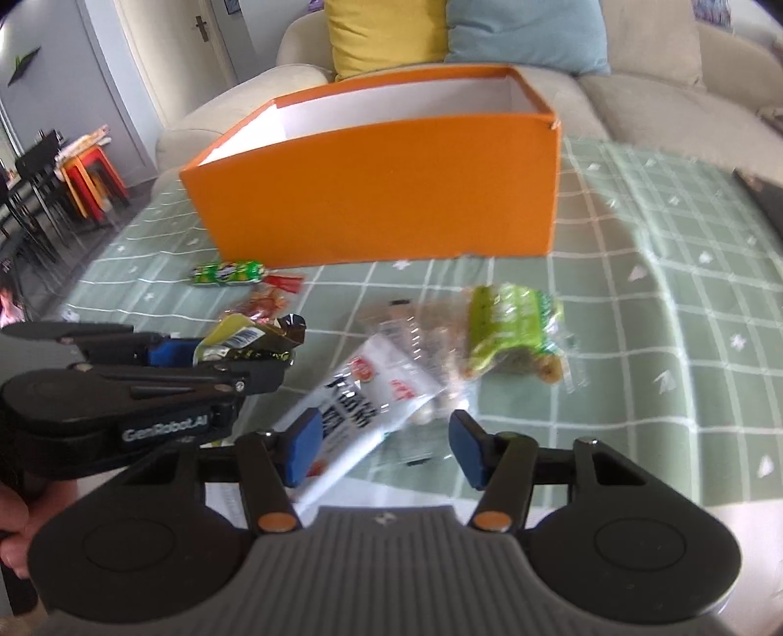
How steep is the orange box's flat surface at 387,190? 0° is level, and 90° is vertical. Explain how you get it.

Normal (right, down, forward): (-0.13, 0.76, -0.64)
Up: (-0.18, -0.66, -0.73)
Result: 89 deg.

